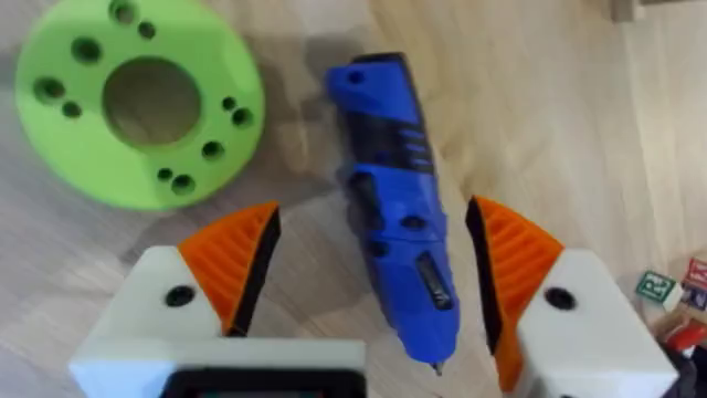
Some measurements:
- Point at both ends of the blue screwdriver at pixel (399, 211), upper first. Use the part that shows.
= (367, 54) and (433, 376)
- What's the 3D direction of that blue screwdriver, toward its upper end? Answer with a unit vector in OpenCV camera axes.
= x=-0.22, y=-0.88, z=-0.41
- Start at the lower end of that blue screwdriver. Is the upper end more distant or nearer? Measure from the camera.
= Nearer.
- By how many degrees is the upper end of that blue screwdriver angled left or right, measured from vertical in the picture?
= 12 degrees left.
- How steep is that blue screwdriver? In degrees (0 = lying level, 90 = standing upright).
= 2 degrees.
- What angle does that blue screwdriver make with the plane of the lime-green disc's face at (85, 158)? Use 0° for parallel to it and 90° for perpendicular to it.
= 3 degrees.
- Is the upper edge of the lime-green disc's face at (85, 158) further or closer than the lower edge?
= Closer.
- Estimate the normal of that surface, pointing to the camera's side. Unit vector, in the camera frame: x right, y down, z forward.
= x=0.44, y=0.34, z=-0.83
